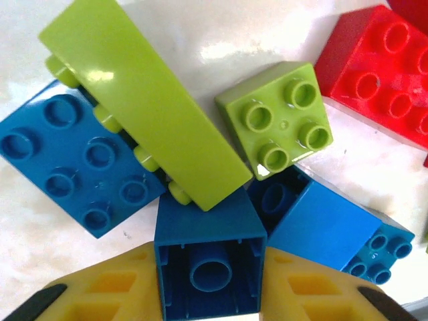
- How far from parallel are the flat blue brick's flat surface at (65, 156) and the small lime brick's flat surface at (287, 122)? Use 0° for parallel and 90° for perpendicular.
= 4 degrees
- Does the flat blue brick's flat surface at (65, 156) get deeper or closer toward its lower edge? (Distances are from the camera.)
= Deeper
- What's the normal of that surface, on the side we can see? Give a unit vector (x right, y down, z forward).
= [0.15, 0.35, -0.92]
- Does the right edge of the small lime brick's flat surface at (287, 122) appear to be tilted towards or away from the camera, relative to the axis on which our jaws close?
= Away
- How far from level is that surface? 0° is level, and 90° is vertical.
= 4 degrees
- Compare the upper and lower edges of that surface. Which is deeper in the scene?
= Lower
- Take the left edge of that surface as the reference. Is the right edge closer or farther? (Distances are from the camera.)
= Farther
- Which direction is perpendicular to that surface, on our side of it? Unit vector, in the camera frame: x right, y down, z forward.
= [0.18, 0.29, -0.94]
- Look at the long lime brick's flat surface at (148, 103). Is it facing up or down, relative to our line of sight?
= Down
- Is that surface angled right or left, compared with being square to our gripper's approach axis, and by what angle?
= Right by 9 degrees
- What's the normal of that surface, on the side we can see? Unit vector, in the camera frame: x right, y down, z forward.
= [0.16, 0.38, -0.91]
